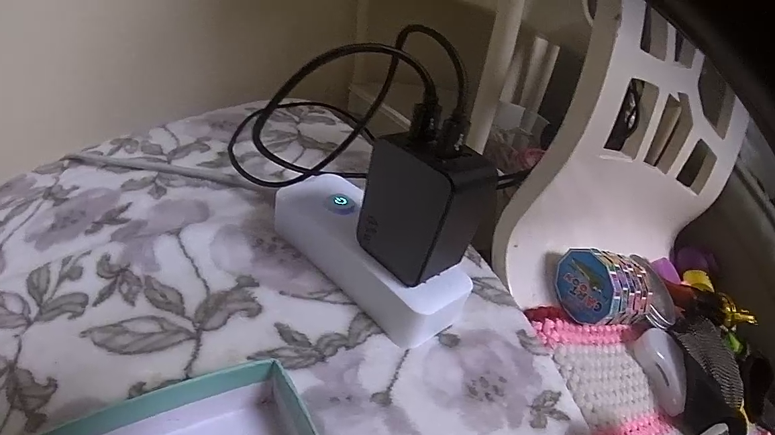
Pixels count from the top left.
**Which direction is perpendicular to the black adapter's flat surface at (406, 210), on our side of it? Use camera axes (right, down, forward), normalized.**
(-0.65, 0.33, -0.69)

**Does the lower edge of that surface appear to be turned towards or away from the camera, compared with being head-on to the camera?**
away

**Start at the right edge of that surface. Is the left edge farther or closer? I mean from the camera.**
farther

